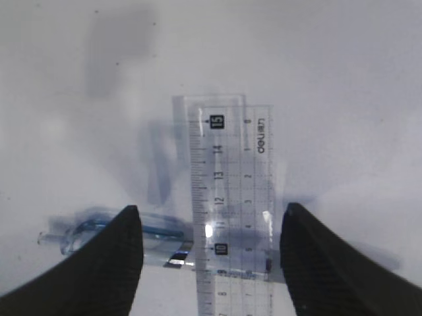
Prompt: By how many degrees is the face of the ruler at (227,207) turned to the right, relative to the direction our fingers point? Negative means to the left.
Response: -4

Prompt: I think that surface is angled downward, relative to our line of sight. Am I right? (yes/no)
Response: yes

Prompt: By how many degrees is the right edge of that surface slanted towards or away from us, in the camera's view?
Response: 0 degrees

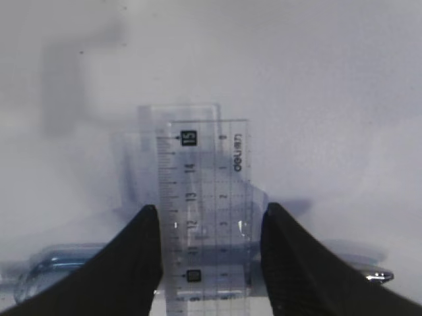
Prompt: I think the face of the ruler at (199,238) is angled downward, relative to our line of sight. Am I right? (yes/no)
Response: yes

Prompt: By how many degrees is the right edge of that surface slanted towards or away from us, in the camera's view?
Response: away by 3 degrees

